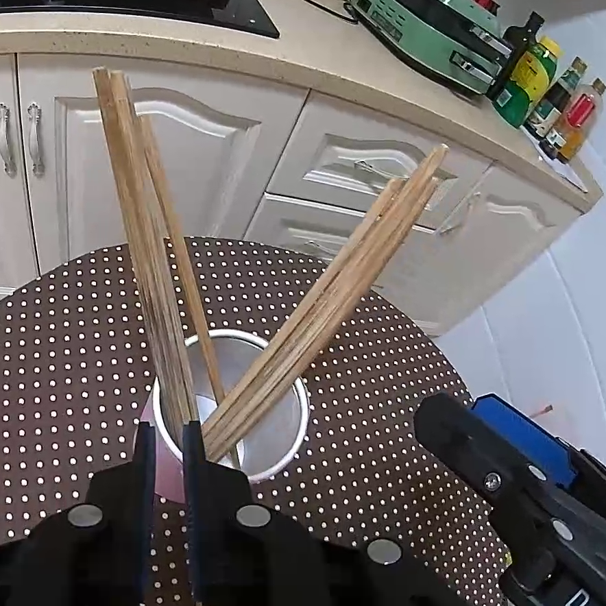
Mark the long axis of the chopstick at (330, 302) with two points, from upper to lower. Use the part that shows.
(441, 143) and (203, 453)
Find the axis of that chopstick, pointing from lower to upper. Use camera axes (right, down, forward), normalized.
[0.60, -0.77, -0.21]
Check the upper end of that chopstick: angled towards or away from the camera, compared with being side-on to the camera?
towards the camera
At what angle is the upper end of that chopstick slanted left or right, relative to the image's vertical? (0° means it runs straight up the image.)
right by 38 degrees
